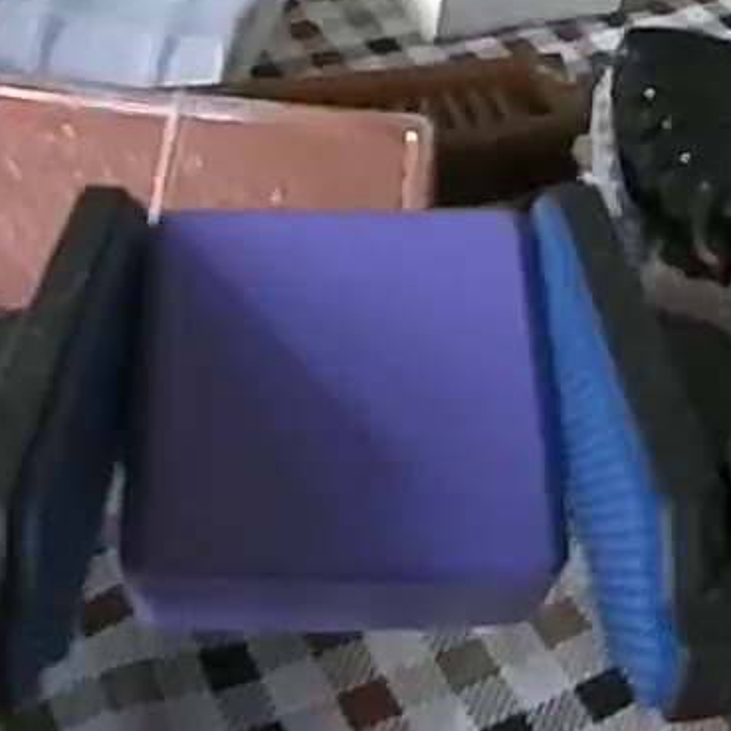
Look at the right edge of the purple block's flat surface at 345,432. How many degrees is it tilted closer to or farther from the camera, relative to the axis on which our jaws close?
1 deg closer

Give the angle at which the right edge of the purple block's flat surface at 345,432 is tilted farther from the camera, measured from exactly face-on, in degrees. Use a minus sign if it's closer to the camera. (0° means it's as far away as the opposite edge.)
0

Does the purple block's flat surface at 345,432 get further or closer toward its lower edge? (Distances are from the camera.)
Closer

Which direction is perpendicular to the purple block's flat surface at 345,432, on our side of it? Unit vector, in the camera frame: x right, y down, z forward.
x=0.02, y=-0.34, z=-0.94

